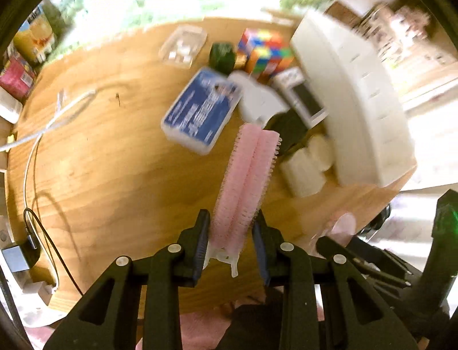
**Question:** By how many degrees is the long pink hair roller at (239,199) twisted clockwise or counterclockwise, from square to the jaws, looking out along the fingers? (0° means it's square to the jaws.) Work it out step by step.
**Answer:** Ends: upper (263,127); lower (213,270)
Axis, lower to upper (right, down, forward): x=0.31, y=-0.94, z=-0.11
Fingers: x=-0.01, y=-0.30, z=0.96
Result: CW by 18 deg

